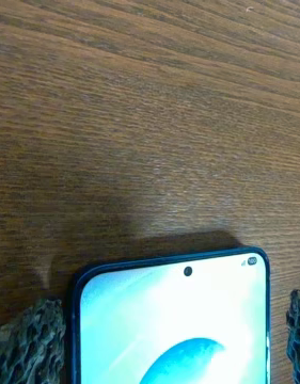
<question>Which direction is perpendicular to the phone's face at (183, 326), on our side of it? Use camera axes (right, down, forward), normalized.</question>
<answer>x=0.46, y=-0.04, z=-0.89</answer>
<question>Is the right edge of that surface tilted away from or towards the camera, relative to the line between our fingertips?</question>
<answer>Away.</answer>
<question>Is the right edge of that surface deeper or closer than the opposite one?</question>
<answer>Deeper.</answer>
